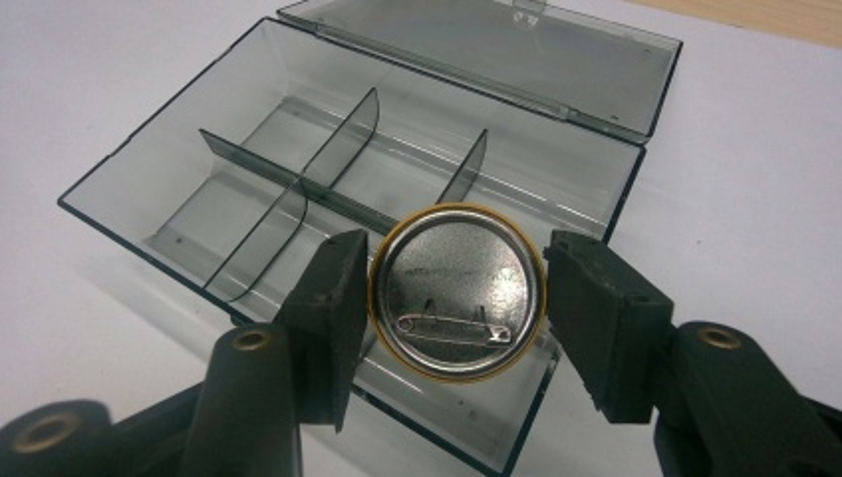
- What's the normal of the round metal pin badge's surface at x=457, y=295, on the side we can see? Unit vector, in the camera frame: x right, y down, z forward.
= (-0.10, -0.13, -0.99)
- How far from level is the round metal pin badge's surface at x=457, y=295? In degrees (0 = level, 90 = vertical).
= 22°
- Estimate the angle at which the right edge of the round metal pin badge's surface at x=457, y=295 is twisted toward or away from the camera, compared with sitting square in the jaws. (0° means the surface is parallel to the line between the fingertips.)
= 6° toward
